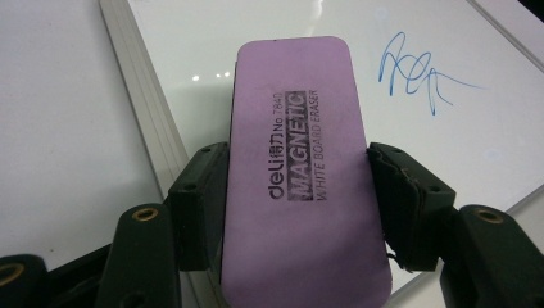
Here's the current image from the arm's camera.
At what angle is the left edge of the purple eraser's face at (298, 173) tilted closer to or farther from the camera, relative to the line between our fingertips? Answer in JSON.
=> {"direction": "farther", "degrees": 1}
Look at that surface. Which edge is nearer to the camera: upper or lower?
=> lower
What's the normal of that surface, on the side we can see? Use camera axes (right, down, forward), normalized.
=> [-0.01, -0.47, -0.88]
